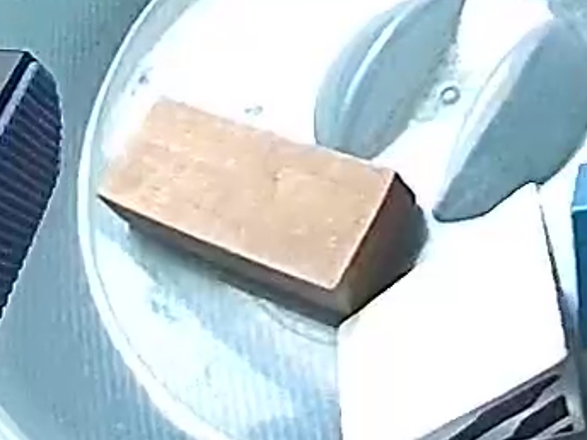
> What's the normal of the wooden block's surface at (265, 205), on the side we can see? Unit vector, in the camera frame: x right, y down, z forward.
[-0.34, -0.42, -0.84]
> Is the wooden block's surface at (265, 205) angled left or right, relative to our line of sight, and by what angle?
23 degrees left.
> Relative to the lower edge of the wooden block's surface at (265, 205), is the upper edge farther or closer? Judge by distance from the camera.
Farther.
